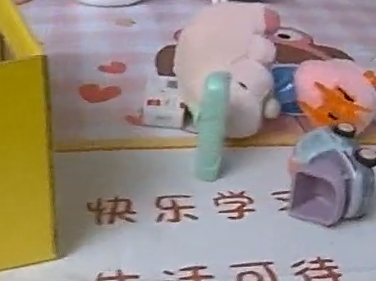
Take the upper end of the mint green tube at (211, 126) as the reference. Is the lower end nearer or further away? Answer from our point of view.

further away

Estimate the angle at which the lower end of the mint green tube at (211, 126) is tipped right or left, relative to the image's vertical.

left by 6°

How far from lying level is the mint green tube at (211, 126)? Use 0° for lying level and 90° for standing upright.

85°

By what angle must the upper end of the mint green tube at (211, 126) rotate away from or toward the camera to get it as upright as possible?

turn it toward the camera by 5°

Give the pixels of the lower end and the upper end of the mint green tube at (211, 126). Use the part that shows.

(206, 181) and (216, 70)

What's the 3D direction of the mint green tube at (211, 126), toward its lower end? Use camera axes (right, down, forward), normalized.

x=-0.07, y=0.89, z=0.46

